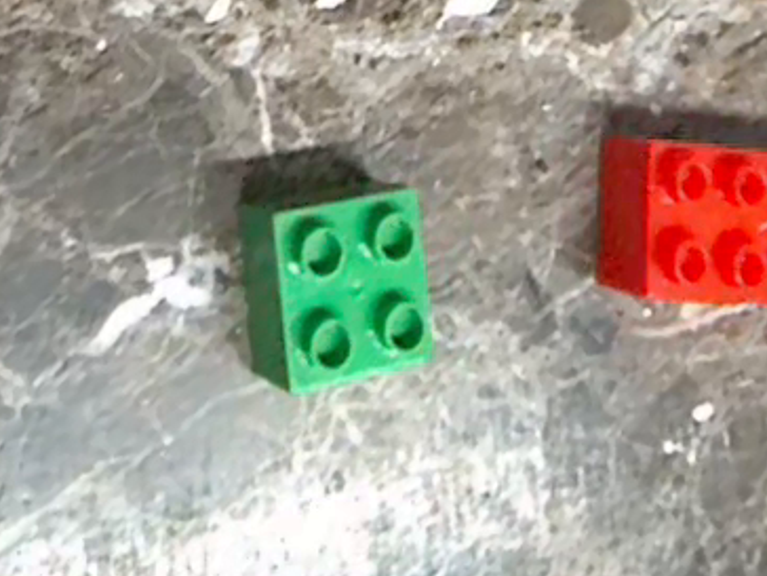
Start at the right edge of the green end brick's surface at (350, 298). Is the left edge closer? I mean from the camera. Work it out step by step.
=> Normal (right, down, forward): [0.41, 0.15, -0.90]
Result: Yes
